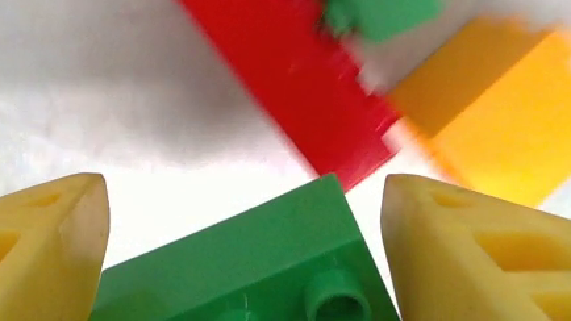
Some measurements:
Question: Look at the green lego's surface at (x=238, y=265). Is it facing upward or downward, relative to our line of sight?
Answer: up

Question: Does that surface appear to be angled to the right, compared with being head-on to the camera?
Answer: no

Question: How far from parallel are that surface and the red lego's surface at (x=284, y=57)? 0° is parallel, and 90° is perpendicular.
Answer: 88 deg

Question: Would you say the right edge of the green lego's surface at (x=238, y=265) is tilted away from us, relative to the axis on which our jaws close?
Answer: no

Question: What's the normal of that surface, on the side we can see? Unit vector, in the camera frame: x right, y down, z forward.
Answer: x=-0.35, y=-0.81, z=-0.46

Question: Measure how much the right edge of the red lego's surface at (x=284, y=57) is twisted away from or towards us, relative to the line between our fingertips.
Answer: 6 deg away

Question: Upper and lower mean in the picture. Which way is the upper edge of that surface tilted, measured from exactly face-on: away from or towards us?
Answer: towards

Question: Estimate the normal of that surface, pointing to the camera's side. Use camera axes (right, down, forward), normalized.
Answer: x=0.18, y=0.39, z=-0.90

